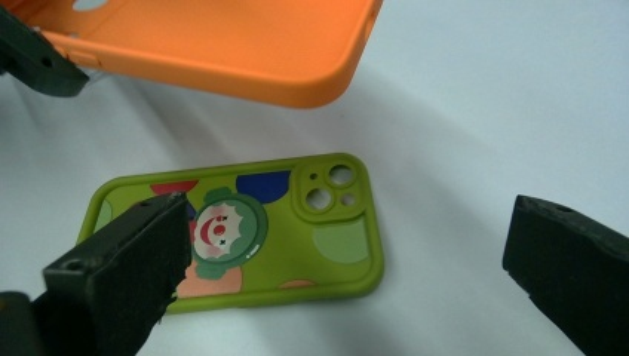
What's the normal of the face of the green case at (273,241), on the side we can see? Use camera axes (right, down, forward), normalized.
(-0.08, -0.51, -0.86)

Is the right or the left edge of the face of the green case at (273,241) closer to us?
The right edge.

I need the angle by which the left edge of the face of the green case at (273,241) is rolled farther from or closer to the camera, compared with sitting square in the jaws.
Farther from the camera by 5 degrees.

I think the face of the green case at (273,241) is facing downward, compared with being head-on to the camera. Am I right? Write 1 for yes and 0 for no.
0

